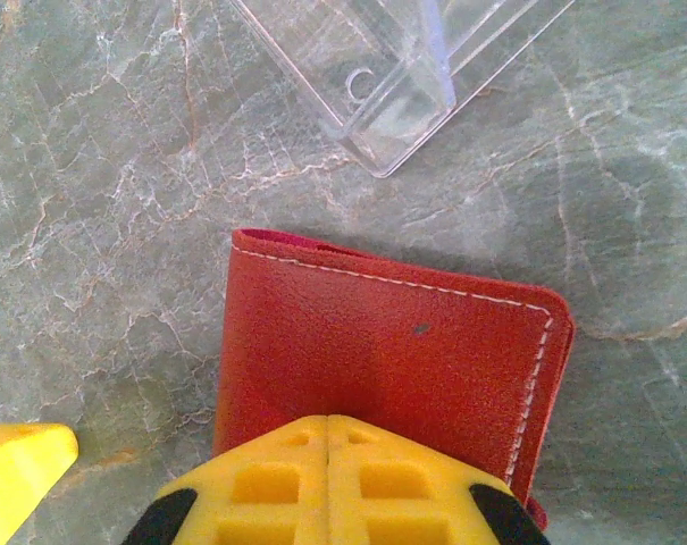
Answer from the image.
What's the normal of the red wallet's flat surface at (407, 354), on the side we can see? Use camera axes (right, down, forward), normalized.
[-0.27, 0.11, -0.96]
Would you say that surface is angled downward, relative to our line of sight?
Yes.
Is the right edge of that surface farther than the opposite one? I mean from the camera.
No.
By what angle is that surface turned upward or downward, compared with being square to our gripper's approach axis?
Up by 20 degrees.
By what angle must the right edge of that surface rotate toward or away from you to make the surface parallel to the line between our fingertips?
Turn it away from me by 18 degrees.
